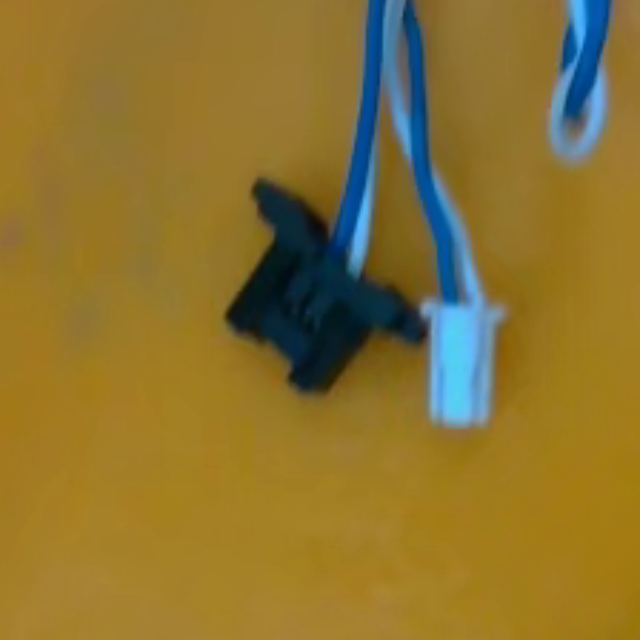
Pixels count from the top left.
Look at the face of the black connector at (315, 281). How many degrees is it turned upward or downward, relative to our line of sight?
upward by 2°
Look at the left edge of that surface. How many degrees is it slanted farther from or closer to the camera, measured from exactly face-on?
farther from the camera by 22°
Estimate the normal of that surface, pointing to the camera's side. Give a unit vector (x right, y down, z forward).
x=-0.37, y=-0.01, z=-0.93
